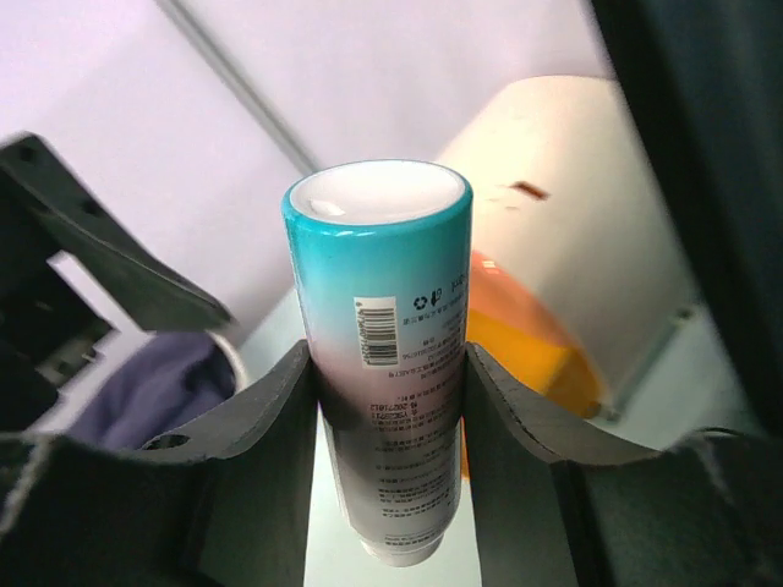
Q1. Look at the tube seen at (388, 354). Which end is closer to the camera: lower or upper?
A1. the upper end

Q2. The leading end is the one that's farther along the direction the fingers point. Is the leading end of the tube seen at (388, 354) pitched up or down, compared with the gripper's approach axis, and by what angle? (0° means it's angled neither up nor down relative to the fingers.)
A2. 71° up

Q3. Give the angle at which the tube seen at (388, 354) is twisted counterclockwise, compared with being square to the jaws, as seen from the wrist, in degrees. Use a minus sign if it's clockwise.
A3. 3

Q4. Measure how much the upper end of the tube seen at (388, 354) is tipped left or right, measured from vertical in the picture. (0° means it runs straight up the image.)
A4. 5° left

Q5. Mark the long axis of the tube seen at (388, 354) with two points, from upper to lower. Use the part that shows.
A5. (372, 160) and (405, 566)

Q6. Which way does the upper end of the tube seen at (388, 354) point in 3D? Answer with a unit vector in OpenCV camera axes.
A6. x=-0.06, y=-0.85, z=-0.52

